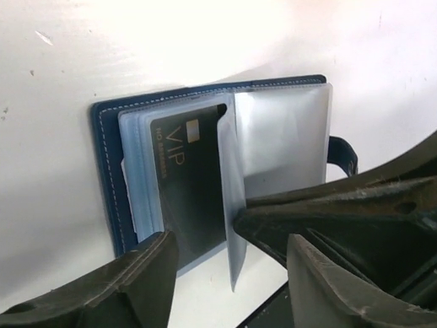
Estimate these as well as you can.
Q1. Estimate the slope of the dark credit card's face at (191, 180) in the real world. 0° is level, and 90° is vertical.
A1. 2°

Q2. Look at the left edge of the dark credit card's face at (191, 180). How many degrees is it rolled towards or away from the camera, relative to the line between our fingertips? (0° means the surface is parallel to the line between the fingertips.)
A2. Towards by 49°

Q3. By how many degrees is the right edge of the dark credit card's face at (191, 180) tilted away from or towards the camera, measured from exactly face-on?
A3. Away by 42°

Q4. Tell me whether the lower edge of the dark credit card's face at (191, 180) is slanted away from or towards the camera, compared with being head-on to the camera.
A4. Away

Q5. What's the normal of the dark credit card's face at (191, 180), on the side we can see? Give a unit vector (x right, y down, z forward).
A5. x=0.70, y=0.19, z=-0.69

